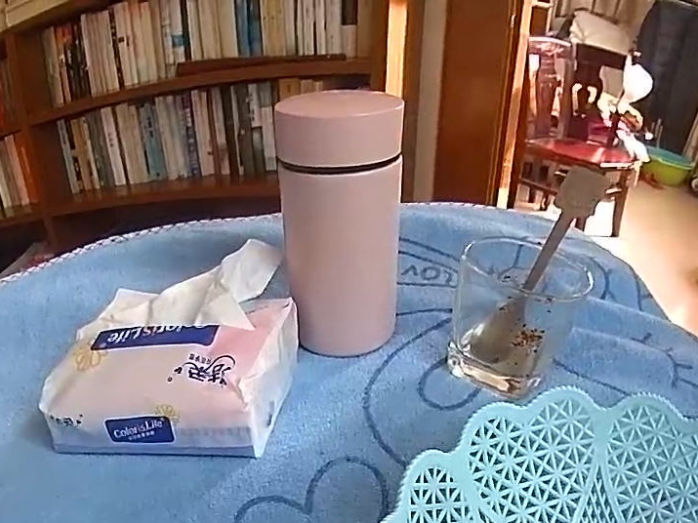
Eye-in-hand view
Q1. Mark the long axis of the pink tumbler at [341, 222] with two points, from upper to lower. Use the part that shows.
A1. [336, 90] and [348, 357]

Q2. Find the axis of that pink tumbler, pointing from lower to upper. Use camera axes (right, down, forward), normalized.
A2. [-0.04, -0.85, -0.52]

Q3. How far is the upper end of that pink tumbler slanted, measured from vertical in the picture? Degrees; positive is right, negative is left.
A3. -2

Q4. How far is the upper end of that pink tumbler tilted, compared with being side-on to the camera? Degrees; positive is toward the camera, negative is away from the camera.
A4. 29

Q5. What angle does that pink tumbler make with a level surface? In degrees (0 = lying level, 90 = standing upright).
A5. 87 degrees.

